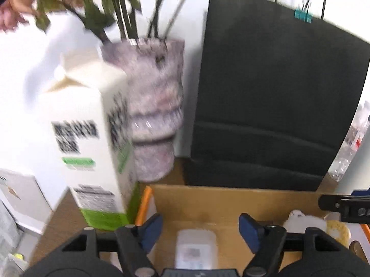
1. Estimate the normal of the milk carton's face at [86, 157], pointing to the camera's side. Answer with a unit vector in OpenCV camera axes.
x=-0.01, y=0.49, z=-0.87
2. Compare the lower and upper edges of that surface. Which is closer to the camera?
Upper
